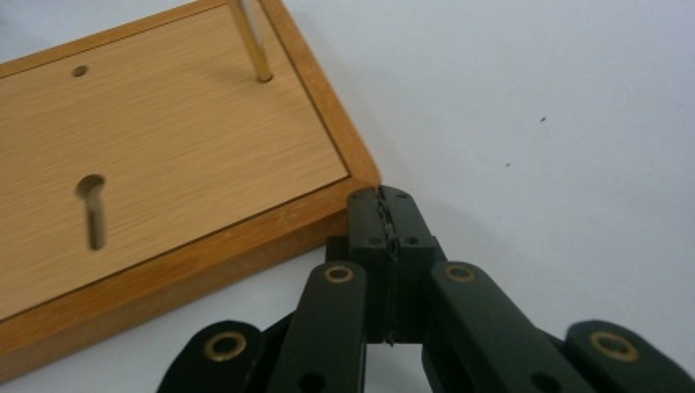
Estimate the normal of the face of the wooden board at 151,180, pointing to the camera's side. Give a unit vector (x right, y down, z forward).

[-0.03, -0.43, -0.90]

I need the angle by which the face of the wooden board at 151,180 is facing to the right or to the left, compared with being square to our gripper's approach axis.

3 deg left

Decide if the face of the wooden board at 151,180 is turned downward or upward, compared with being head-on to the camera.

up

